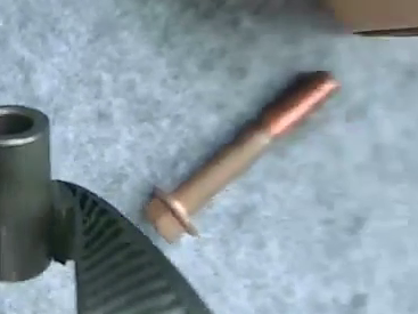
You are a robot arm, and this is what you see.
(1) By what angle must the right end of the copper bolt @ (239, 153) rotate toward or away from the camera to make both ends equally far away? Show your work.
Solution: Ends: right (329, 73); left (155, 228)
Axis, left to right (right, down, forward): [0.73, -0.67, 0.09]
Result: turn it 8 deg toward the camera
